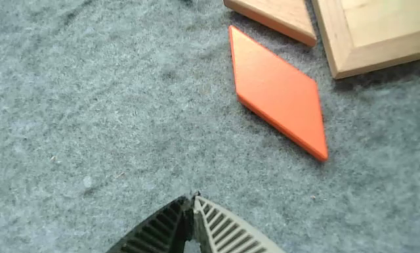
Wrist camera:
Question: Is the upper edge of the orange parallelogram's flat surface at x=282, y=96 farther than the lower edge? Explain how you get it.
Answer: Normal (right, down, forward): [-0.14, -0.23, -0.96]
Result: yes

